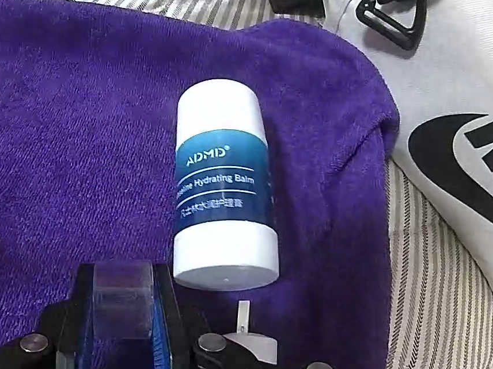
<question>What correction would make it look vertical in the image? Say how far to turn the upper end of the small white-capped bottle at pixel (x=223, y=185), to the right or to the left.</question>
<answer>turn it 3 deg to the right</answer>
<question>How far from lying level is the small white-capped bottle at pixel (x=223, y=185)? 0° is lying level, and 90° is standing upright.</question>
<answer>0 deg</answer>
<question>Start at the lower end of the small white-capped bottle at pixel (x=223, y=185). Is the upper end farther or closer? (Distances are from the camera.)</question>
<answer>farther</answer>
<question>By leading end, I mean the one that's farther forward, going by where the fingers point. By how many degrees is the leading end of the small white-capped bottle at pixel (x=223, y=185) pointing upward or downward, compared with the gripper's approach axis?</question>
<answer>47 deg upward</answer>
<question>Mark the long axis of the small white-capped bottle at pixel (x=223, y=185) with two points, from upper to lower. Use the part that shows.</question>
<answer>(x=214, y=79) and (x=224, y=291)</answer>
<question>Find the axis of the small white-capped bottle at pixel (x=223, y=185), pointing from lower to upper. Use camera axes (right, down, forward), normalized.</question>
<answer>(-0.07, -0.88, 0.47)</answer>
